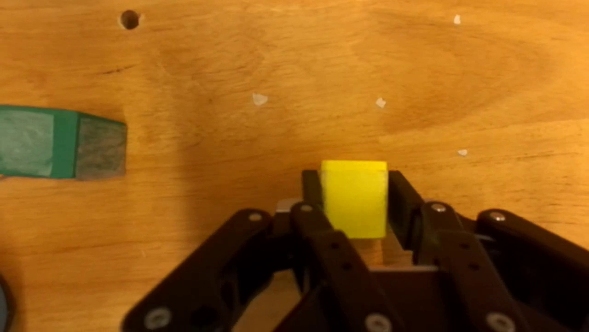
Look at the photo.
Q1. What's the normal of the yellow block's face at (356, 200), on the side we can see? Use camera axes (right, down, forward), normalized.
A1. (0.04, -0.02, -1.00)

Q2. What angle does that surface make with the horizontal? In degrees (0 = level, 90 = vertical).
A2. 1°

